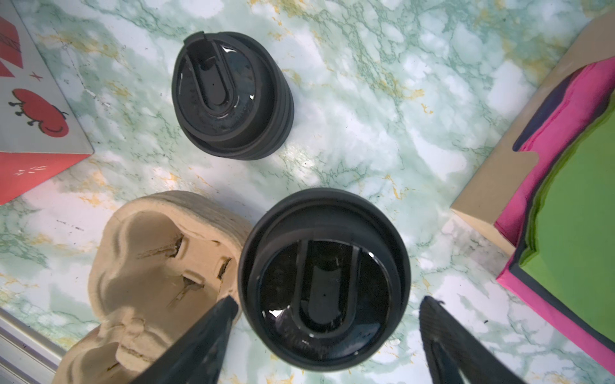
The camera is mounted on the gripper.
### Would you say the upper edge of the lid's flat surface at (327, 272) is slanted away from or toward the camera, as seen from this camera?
Toward the camera

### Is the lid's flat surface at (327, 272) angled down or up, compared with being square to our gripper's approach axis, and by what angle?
18 deg up

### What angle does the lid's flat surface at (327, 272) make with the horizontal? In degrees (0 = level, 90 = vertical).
3 deg

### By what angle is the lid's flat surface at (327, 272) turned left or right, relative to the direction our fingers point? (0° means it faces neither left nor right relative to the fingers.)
3 deg left

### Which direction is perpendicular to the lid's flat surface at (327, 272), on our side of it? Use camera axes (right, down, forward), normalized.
(-0.12, 0.18, -0.98)

